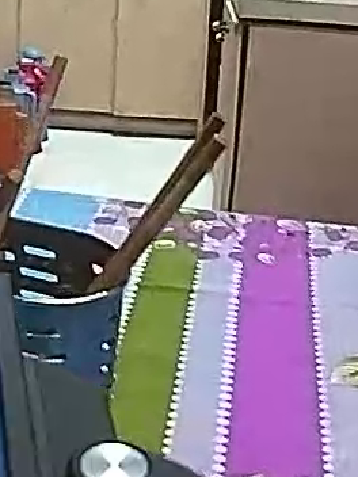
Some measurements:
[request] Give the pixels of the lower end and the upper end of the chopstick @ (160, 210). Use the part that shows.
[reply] (94, 297) and (224, 122)
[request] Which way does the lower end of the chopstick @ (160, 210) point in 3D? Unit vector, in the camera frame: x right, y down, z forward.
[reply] [-0.57, 0.74, 0.34]
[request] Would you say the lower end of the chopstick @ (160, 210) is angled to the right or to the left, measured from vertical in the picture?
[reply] Left.
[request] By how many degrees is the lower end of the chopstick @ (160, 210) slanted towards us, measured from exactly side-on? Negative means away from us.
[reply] -19
